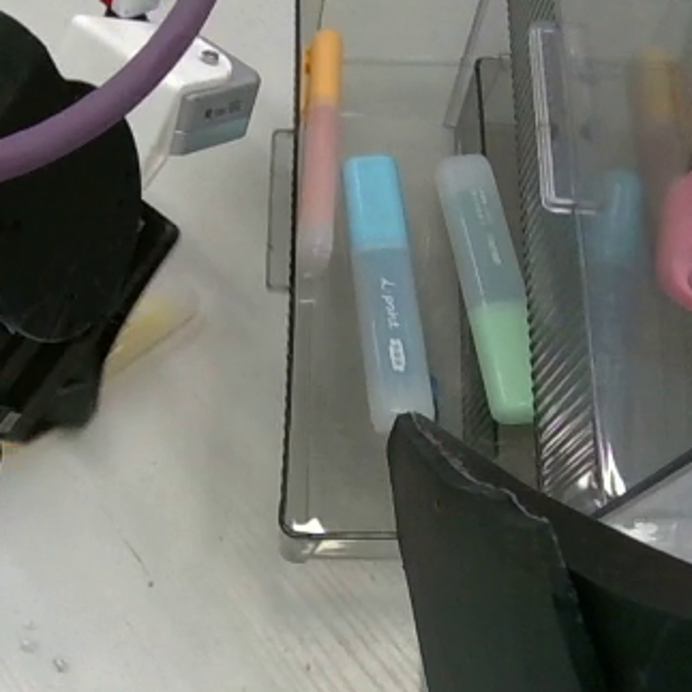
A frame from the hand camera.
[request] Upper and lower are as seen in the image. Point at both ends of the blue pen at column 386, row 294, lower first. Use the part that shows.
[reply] column 403, row 432 and column 369, row 155
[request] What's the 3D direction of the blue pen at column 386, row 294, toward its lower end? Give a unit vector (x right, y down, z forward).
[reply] x=0.09, y=0.94, z=-0.33
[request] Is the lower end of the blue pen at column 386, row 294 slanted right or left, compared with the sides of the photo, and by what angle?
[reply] Right by 7°
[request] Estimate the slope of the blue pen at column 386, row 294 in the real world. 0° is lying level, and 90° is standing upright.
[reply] 5°
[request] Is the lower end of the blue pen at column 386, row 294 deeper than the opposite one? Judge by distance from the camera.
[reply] No
